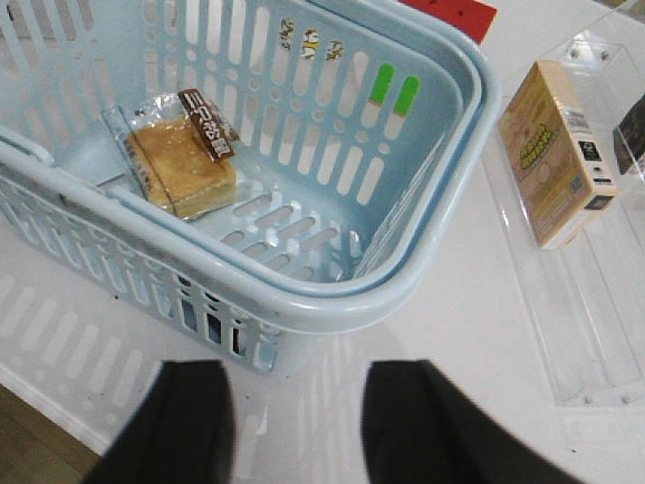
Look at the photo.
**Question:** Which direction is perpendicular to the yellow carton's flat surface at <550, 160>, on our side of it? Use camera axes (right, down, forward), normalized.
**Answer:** (-0.98, -0.04, -0.21)

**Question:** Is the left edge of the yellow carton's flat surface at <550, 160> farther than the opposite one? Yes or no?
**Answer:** Yes.

